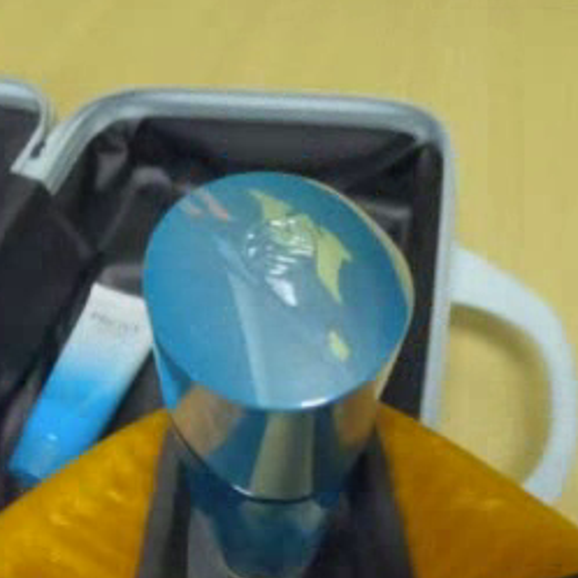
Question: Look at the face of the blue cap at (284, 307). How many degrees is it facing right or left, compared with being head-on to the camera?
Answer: 3° right

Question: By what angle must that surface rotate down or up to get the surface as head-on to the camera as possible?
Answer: Turn it 15° down

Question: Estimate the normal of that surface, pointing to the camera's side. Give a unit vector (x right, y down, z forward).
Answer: [0.06, -0.29, -0.95]

